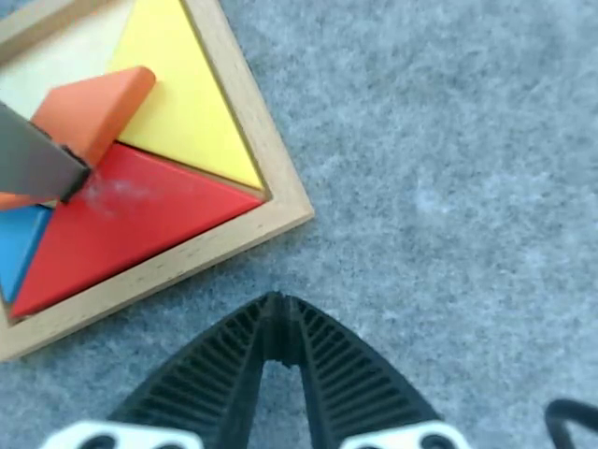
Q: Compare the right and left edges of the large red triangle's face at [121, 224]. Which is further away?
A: the left edge
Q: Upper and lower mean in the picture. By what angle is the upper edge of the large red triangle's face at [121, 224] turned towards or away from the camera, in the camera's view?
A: 8° away from the camera
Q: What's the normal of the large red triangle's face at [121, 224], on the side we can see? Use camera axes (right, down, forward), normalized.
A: (-0.17, -0.11, -0.98)
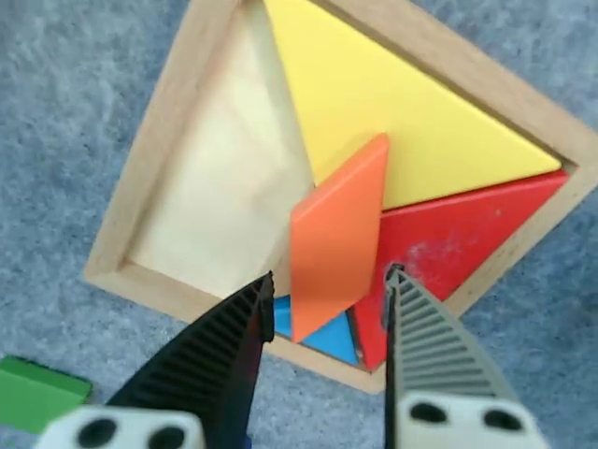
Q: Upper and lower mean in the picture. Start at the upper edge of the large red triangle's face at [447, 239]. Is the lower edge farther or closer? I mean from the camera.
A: farther
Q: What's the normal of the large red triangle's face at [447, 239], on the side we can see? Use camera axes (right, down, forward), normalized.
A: (0.00, 0.51, -0.86)
